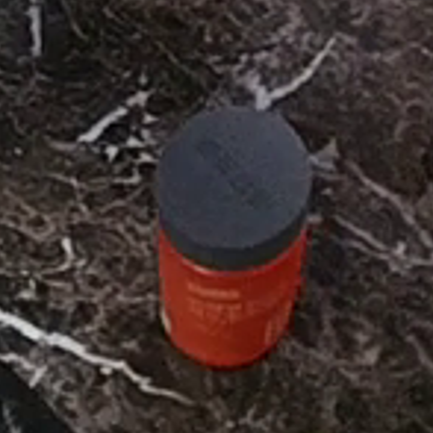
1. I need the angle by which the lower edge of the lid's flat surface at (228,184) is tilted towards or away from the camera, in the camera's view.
Towards the camera by 29°.
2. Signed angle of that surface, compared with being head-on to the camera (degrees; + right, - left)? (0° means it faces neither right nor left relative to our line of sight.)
0
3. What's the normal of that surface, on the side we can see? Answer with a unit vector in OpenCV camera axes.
x=-0.01, y=-0.46, z=-0.89
